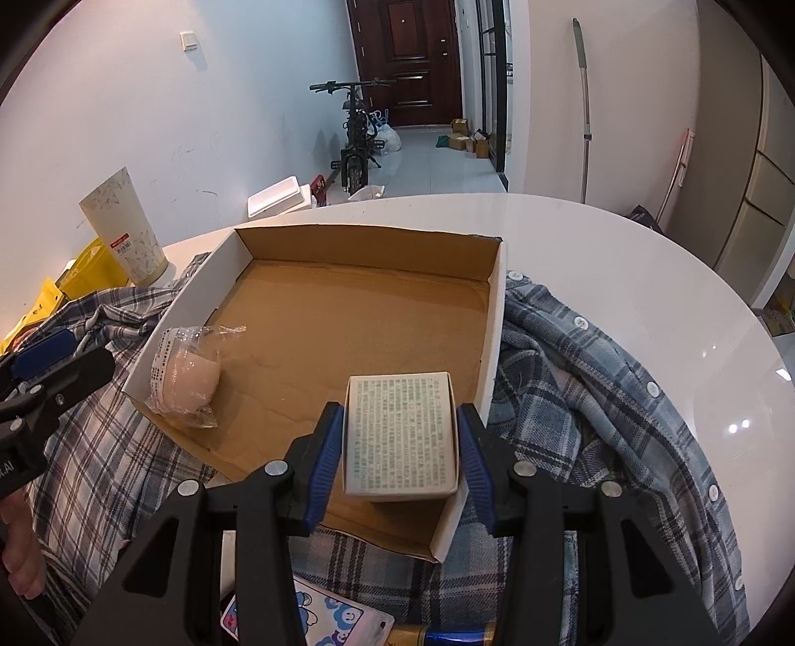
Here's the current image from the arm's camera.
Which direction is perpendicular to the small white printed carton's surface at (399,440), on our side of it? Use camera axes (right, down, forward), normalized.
[-0.07, -0.54, -0.84]
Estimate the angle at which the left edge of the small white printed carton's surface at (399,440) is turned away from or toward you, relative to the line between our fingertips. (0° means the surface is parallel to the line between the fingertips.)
5° away
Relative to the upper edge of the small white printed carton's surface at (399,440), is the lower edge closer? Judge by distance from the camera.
Yes
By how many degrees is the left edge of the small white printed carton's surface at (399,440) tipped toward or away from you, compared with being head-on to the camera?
4° away
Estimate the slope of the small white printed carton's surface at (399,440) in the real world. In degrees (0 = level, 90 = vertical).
5°
